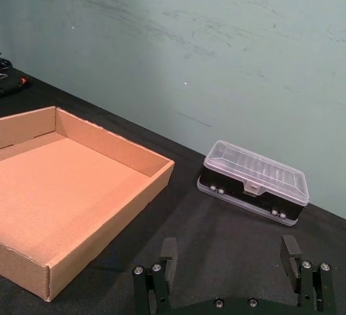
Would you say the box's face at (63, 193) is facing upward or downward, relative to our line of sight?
Up
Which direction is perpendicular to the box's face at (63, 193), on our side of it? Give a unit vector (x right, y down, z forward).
x=0.24, y=-0.84, z=-0.49
